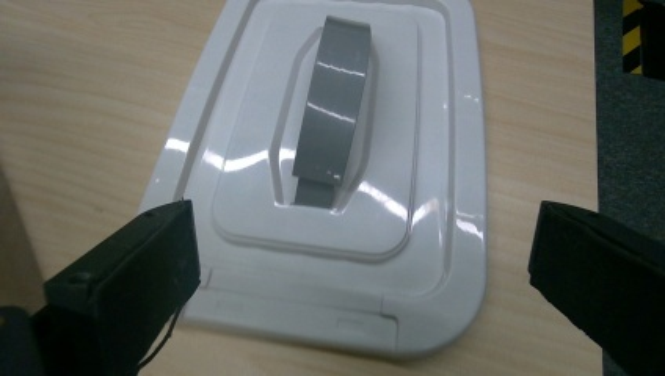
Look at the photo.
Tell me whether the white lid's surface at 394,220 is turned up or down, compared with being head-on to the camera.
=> Up.
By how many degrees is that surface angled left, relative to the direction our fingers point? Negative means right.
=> 3
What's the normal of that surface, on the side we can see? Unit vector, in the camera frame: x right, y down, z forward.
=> x=-0.03, y=-0.44, z=-0.90
